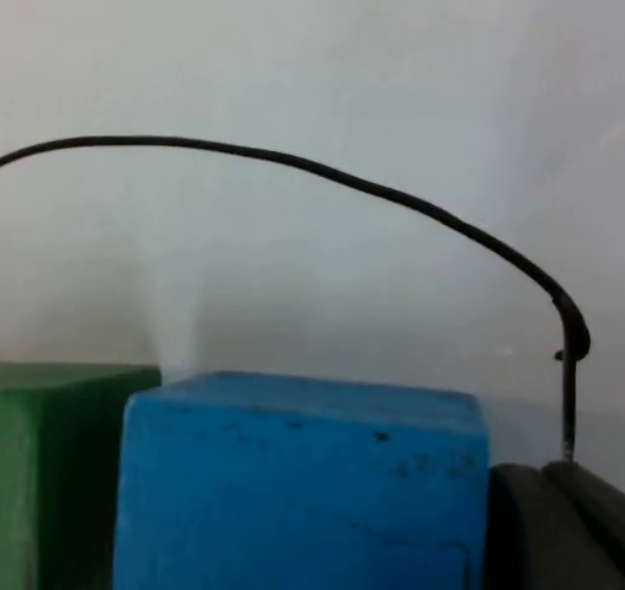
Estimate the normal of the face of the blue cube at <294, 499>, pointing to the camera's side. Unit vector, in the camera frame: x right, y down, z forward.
x=-0.13, y=-0.12, z=-0.98

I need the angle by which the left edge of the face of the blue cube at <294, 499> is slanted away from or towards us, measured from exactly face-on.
away by 9°

